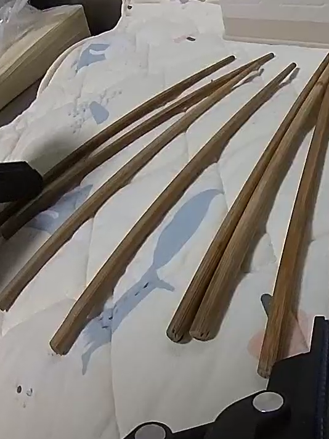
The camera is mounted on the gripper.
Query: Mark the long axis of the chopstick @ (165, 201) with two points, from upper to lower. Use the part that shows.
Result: (294, 65) and (57, 353)
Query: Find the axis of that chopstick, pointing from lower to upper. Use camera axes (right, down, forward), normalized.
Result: (0.58, -0.71, 0.40)
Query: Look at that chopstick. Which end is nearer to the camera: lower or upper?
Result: Lower
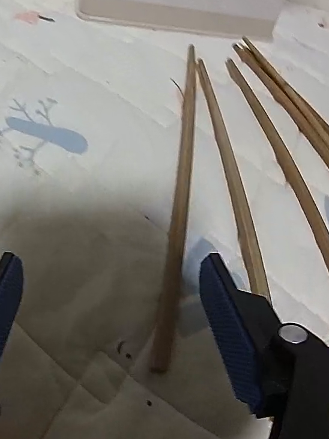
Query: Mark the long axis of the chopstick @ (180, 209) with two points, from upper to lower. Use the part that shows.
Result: (192, 45) and (158, 372)
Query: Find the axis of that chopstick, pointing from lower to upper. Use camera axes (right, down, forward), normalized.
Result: (0.11, -0.81, 0.57)
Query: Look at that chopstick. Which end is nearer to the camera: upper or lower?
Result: Lower
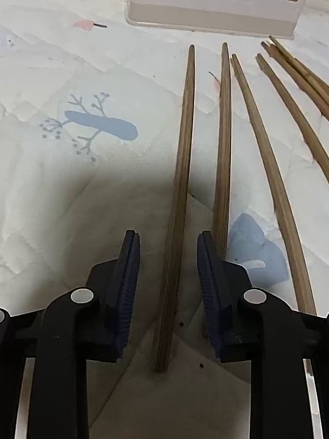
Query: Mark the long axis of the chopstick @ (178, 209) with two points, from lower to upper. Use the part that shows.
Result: (159, 372) and (193, 45)
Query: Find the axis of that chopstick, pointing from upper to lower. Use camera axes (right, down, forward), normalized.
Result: (-0.11, 0.88, -0.47)
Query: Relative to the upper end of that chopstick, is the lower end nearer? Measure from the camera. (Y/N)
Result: Y
